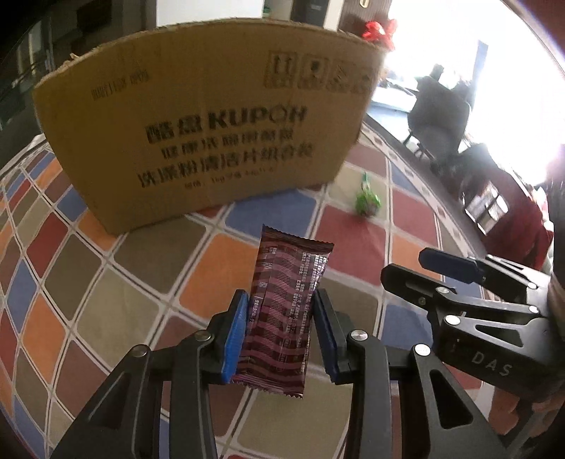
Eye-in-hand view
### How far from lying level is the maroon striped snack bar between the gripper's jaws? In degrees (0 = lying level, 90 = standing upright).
10 deg

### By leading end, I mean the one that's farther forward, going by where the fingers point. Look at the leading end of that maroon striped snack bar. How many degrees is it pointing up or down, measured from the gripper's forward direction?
Up by 52 deg

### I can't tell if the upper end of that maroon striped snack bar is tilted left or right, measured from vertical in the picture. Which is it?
Right

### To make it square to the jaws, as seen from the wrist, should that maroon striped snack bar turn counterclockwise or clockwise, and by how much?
Turn it counterclockwise by 15 deg

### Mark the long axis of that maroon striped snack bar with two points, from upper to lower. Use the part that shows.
(299,231) and (264,391)

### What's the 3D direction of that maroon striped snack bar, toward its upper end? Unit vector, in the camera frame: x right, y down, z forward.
x=0.20, y=-0.88, z=0.42

